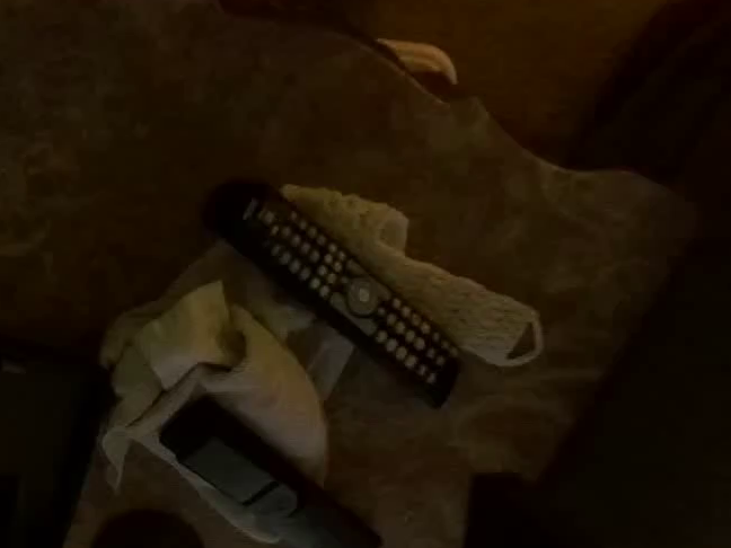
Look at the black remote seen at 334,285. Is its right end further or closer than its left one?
Further.

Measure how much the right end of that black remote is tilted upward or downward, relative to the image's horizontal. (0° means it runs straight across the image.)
Down by 39 deg.

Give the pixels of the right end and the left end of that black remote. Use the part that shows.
459,386 and 216,188

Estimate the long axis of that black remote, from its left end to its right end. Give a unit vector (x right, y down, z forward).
[0.70, 0.61, 0.37]

